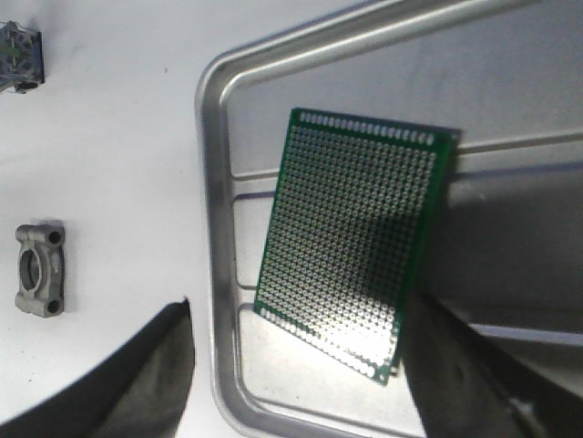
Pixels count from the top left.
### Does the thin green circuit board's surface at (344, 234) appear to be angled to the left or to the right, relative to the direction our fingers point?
Left

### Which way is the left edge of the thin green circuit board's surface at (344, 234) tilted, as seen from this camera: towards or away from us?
Away

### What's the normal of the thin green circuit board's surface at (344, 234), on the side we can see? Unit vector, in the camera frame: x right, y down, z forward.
[-0.60, 0.04, -0.80]

